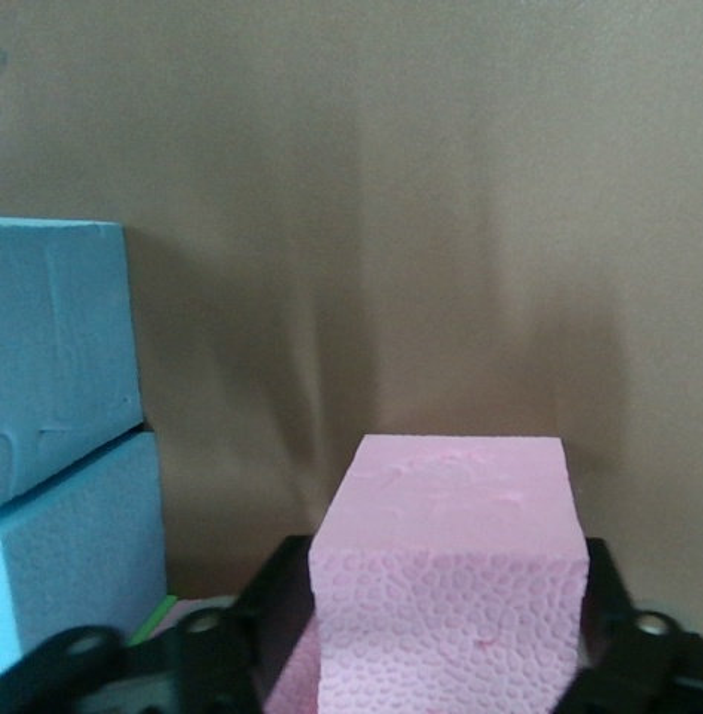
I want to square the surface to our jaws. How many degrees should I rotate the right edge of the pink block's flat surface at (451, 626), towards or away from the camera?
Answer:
0°
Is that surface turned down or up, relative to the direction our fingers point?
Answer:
down
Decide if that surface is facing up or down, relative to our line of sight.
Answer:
down
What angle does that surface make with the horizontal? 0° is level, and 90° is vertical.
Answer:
2°
